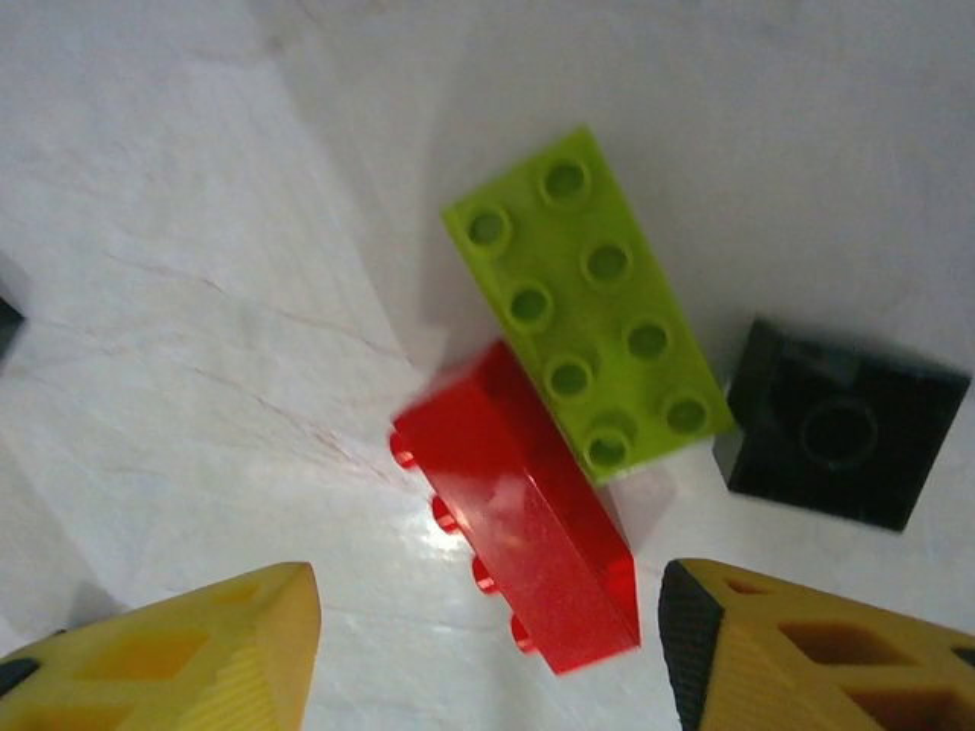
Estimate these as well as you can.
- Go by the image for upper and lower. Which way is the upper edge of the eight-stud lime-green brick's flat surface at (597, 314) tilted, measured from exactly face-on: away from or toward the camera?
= Toward.
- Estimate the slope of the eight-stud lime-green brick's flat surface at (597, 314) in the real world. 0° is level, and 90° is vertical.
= 3 degrees.
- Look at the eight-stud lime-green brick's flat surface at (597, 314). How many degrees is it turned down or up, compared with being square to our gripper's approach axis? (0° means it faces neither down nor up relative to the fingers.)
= Up by 13 degrees.
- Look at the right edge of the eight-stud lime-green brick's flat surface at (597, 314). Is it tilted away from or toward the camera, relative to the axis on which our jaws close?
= Toward.
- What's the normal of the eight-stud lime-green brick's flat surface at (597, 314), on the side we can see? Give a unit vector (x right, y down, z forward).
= (-0.14, 0.23, -0.96)
